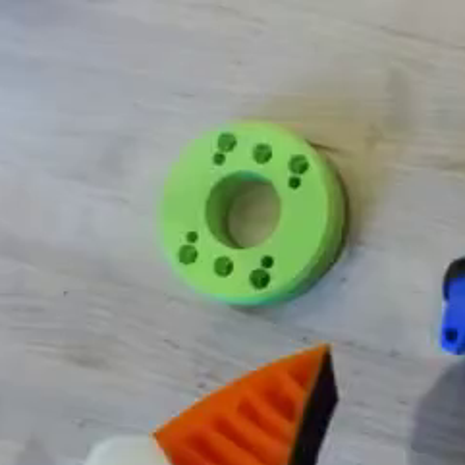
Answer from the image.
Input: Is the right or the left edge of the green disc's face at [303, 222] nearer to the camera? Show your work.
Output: Normal (right, down, forward): [-0.45, -0.20, -0.87]
Result: The right edge
